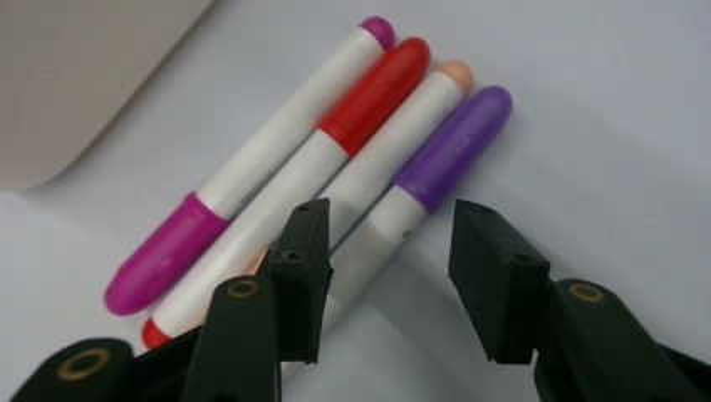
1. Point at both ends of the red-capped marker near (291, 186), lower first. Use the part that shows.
(148, 346) and (423, 40)
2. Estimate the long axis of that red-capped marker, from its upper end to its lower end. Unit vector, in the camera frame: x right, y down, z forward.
x=-0.66, y=0.75, z=-0.07
